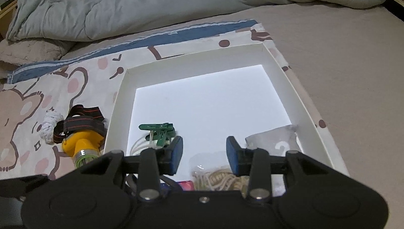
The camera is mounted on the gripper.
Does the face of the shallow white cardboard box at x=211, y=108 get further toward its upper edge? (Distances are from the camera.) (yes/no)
Yes.

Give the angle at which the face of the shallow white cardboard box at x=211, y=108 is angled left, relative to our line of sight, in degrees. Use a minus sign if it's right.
8

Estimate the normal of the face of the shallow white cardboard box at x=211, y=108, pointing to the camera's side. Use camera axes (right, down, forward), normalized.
[-0.15, -0.60, -0.79]

